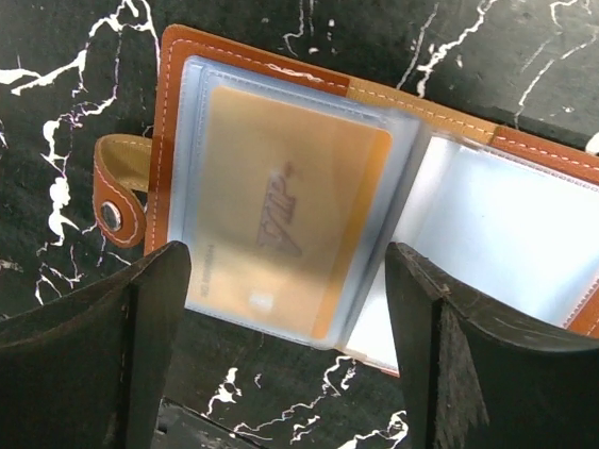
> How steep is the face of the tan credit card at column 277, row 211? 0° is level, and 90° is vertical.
2 deg.
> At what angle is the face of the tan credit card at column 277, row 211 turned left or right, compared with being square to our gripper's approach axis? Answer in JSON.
{"direction": "left", "degrees": 12}
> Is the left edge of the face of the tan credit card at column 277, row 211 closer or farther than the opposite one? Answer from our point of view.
Farther.
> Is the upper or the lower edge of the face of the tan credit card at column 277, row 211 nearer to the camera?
The upper edge.
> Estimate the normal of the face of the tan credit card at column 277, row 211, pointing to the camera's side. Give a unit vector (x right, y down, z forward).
(-0.20, 0.49, -0.85)
